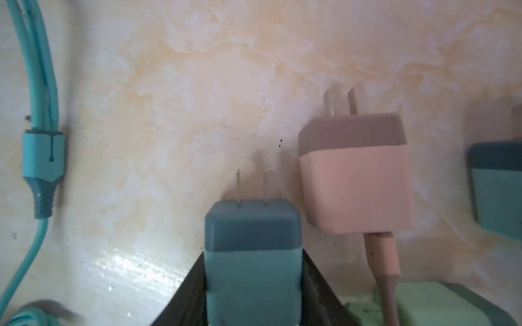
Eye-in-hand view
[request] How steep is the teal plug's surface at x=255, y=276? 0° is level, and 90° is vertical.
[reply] 1°
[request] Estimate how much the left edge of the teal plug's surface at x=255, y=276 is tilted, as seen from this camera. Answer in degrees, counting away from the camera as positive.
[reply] -1
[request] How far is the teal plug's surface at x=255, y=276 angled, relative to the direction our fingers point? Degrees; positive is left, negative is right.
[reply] 0
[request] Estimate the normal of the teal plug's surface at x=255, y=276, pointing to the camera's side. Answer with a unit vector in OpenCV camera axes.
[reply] [0.05, 0.02, -1.00]
